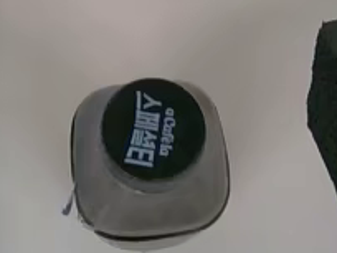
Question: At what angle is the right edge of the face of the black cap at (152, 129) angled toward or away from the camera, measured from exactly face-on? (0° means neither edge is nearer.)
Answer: 1 degree away

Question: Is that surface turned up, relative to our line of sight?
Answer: yes

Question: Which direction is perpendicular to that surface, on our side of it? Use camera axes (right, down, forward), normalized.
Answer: x=0.04, y=-0.17, z=-0.98

